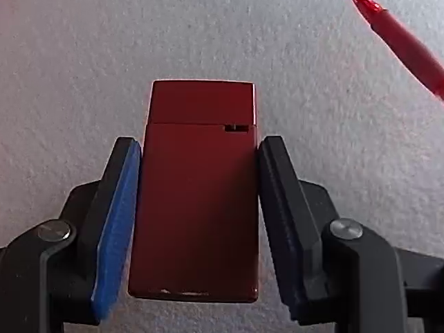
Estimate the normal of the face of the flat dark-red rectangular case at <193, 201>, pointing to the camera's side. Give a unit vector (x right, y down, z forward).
(0.04, -0.35, -0.94)

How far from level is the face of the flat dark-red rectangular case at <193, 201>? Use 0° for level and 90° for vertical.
6 deg

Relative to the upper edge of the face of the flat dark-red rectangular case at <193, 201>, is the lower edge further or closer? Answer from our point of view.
closer

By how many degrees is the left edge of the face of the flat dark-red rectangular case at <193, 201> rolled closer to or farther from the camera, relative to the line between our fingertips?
farther from the camera by 1 deg

